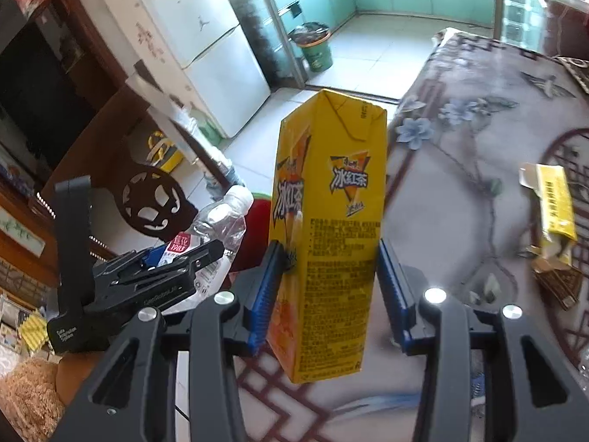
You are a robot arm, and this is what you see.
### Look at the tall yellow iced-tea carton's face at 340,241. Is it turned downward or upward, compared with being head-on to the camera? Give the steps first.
Normal (right, down, forward): [0.24, 0.11, -0.96]
Result: Downward

